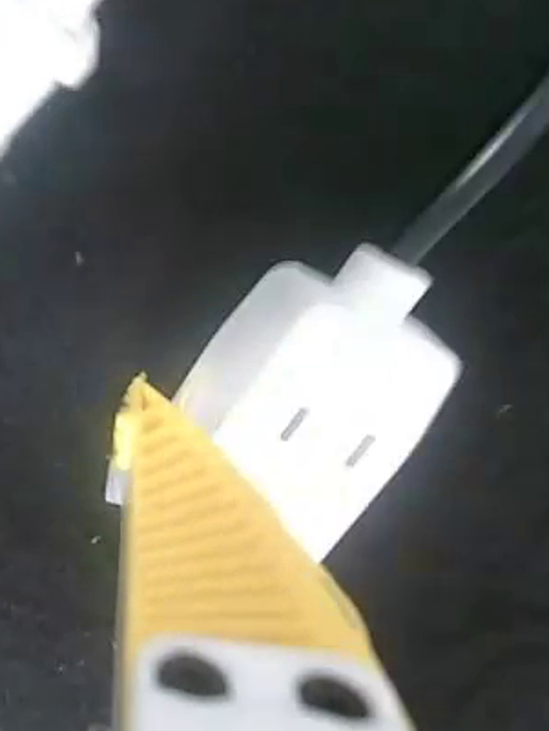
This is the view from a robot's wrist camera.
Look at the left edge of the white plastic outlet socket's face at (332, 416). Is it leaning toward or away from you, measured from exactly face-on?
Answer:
Toward me.
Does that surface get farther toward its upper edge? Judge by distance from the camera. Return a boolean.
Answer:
False
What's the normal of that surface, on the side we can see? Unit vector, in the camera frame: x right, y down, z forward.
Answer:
x=0.37, y=0.42, z=-0.83
